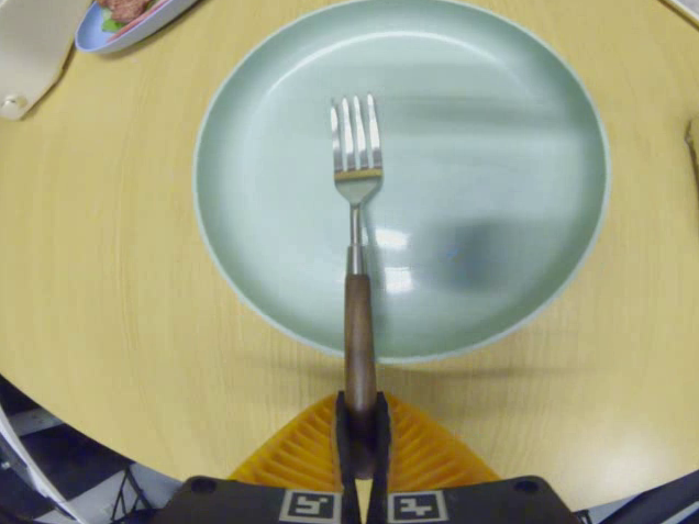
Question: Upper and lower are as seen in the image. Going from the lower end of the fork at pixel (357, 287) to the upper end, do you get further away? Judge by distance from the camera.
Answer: Yes.

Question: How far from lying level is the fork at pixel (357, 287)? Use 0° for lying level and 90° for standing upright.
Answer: 17 degrees.

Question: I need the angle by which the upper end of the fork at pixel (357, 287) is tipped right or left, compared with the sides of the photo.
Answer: Left by 1 degree.

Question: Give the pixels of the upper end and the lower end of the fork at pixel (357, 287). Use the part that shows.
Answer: (357, 93) and (363, 477)

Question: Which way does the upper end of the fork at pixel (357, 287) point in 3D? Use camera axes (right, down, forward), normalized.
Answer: (0.00, -0.96, 0.30)

